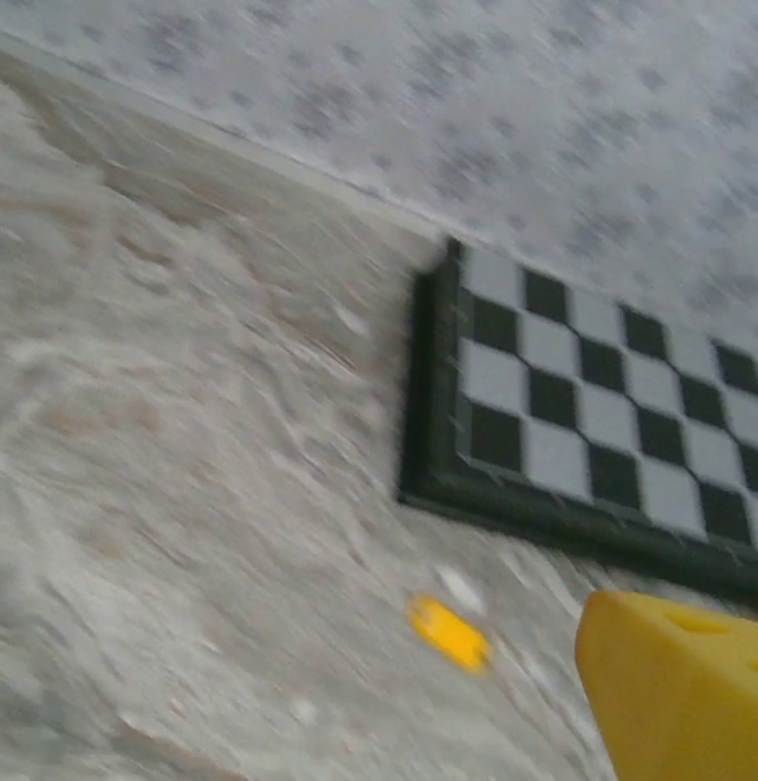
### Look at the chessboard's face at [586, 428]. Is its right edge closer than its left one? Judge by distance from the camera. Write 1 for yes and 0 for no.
0

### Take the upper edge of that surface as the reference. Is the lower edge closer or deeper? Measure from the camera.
Closer

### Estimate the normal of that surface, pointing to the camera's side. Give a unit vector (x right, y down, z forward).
(0.45, -0.45, -0.77)

